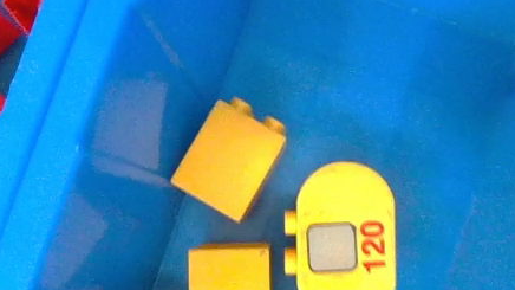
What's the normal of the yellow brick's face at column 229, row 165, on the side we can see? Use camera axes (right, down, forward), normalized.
[-0.03, -0.14, -0.99]
